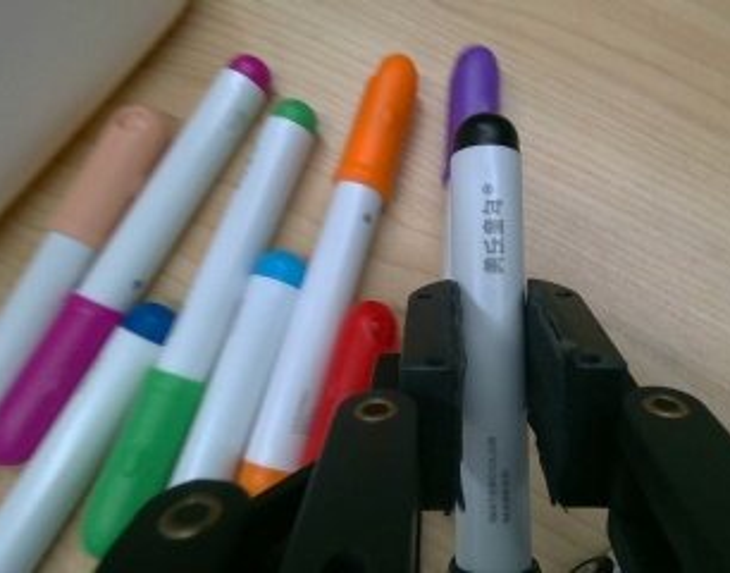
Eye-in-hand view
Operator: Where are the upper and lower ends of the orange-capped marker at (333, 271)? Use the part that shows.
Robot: (405, 56) and (259, 494)
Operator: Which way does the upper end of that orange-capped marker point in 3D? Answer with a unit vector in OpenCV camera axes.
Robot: x=0.29, y=-0.94, z=0.18
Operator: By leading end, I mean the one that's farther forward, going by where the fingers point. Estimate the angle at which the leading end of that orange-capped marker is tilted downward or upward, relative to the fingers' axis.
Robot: up by 59°
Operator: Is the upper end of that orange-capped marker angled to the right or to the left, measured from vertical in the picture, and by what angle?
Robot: right by 18°
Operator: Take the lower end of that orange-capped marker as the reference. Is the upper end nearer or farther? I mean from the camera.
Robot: farther
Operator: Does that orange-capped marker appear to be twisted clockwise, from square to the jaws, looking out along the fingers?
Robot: yes
